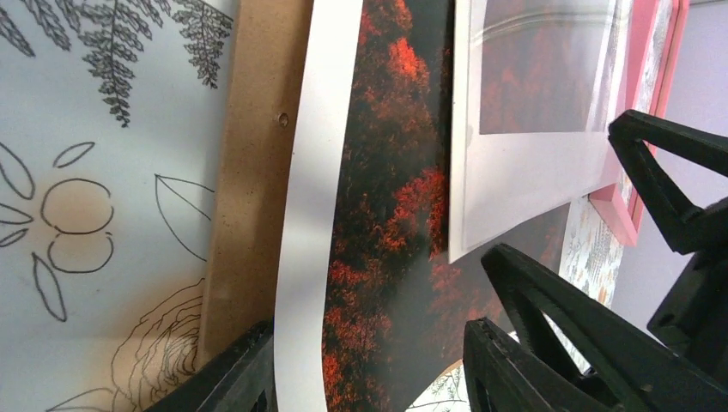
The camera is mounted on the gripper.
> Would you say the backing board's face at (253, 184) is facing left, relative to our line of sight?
Nope.
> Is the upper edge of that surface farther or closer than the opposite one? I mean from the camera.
Closer.
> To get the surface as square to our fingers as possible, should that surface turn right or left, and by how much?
Turn it left by 43°.
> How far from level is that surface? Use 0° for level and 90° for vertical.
4°.
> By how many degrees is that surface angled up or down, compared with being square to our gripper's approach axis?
Up by 10°.
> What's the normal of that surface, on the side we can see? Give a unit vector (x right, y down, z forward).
(0.66, 0.18, -0.73)
